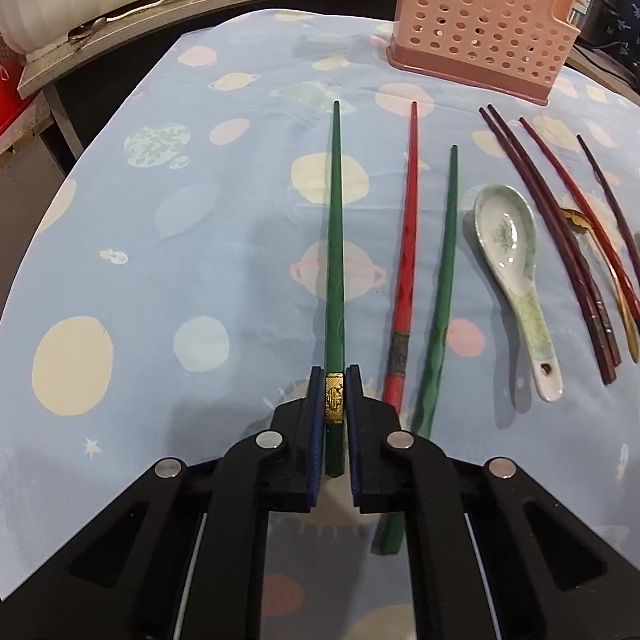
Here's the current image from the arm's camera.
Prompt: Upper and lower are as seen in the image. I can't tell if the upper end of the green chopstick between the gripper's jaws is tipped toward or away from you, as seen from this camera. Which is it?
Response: Away from me

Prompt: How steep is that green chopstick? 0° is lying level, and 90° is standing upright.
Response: 2°

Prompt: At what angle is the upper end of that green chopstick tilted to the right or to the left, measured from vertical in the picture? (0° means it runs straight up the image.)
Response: 0°

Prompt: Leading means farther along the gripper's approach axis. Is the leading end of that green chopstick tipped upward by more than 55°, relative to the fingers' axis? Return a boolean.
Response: False

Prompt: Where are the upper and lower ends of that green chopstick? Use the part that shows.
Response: (336, 101) and (333, 477)

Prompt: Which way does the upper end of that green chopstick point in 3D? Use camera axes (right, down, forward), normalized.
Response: (0.03, -0.91, 0.41)

